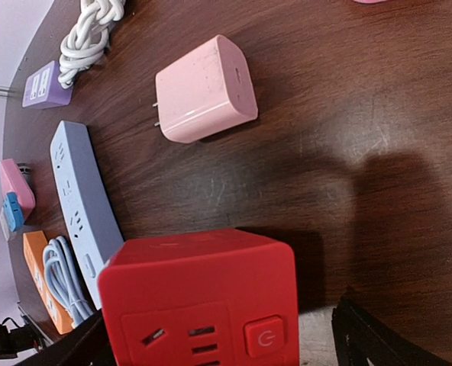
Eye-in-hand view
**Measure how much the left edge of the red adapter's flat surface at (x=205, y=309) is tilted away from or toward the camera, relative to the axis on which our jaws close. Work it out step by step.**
Normal (right, down, forward): (0.23, -0.12, -0.97)
Line between the fingertips: (1.00, -0.02, -0.01)
Result: 14 degrees toward

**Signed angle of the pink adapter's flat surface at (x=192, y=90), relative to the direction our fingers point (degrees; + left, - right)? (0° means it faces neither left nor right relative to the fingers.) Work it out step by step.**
Normal (right, down, forward): (-0.56, 0.03, -0.83)
Fingers: (0.00, -0.41, 0.91)
Result: 36

